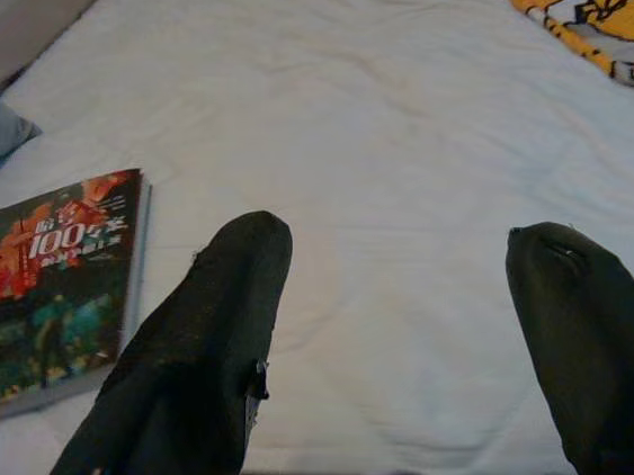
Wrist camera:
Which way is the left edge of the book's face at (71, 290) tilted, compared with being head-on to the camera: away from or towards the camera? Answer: away
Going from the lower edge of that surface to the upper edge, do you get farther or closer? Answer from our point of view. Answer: farther
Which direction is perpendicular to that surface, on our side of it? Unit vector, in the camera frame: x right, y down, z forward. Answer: [-0.19, -0.66, -0.73]
